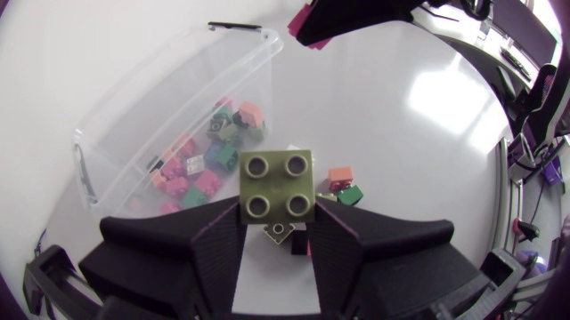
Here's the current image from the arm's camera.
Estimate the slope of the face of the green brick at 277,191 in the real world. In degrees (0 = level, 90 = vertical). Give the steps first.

Normal (right, down, forward): (0.07, -0.10, -0.99)
Up: (-0.08, -0.49, -0.87)
Result: 25°

